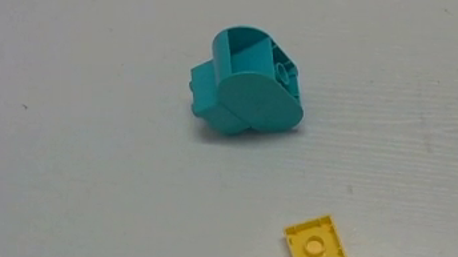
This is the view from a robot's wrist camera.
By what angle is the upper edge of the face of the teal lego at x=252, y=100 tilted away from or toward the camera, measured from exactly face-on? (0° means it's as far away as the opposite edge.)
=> Toward the camera by 53°
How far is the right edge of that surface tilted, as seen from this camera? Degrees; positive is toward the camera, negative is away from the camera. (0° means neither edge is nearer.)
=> -7
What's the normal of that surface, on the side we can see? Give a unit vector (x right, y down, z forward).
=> x=0.06, y=0.82, z=-0.57
